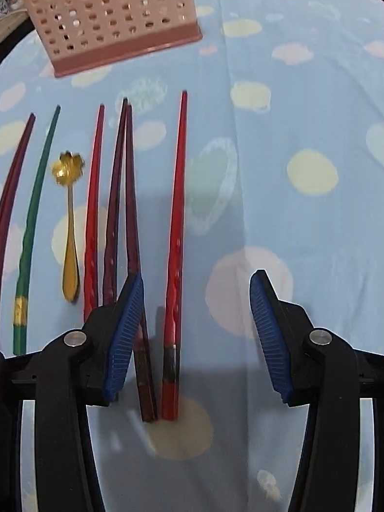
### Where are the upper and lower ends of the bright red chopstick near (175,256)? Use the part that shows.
(184,90) and (169,421)

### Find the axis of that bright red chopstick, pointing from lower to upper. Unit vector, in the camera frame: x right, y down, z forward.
x=0.02, y=-0.92, z=0.40

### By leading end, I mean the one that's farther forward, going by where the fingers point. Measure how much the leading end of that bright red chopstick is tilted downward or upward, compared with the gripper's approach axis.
Up by 42°.

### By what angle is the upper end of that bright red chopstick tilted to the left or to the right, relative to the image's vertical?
Right by 3°.

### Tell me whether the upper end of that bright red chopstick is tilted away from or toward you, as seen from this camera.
Away.

